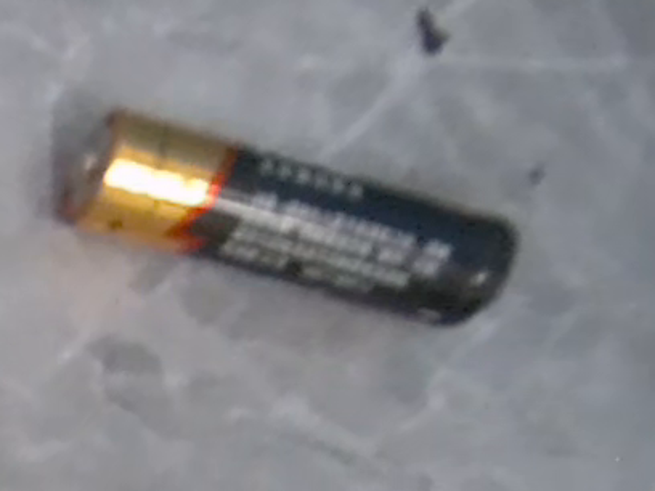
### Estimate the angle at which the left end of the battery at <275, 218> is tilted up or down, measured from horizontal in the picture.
Up by 16°

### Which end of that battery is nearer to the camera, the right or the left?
The left end

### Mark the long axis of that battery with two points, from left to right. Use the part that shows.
<75, 161> and <502, 284>

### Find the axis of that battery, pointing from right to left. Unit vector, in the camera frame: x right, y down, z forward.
[-0.83, -0.36, -0.43]

